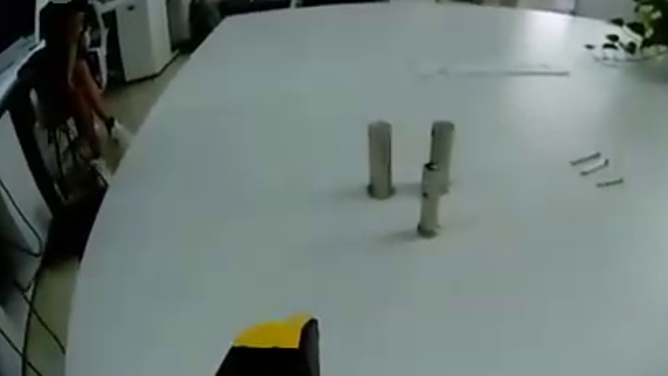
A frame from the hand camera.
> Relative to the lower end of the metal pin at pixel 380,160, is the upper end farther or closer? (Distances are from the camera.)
closer
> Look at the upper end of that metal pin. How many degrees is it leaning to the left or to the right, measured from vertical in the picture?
3 degrees left
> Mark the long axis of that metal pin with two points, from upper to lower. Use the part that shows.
378,121 and 382,198
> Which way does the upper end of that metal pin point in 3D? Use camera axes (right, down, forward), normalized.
[-0.13, -0.78, -0.61]
